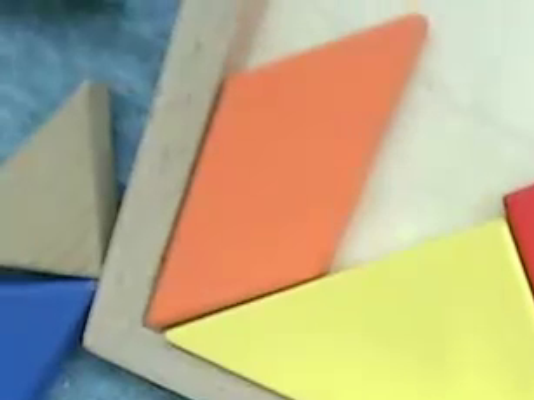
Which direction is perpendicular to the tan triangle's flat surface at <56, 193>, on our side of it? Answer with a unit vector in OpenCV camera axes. (-0.35, 0.07, -0.93)
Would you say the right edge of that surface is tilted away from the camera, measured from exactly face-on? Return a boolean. False
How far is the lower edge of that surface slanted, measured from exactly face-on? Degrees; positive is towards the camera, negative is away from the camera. -6
